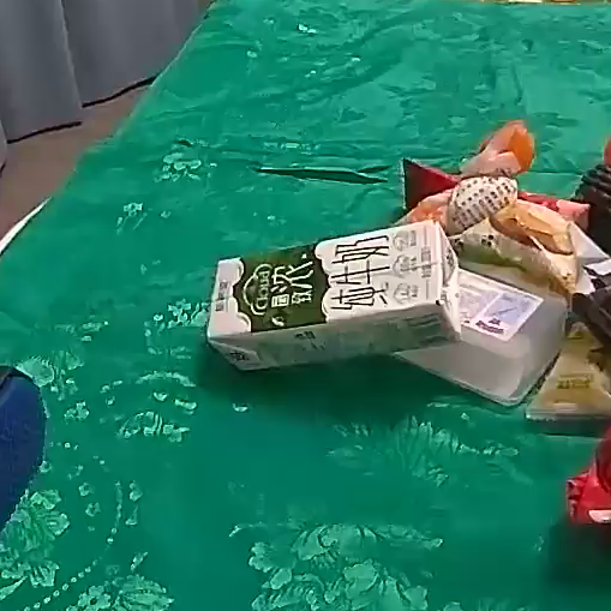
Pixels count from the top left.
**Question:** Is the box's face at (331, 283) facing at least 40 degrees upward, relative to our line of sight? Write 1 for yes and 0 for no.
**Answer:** 0

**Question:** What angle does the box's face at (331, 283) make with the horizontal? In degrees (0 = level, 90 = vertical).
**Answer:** 29 degrees

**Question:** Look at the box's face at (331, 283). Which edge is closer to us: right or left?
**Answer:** the right edge

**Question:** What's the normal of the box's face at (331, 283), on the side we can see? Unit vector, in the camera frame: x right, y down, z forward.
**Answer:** [-0.40, -0.44, -0.80]

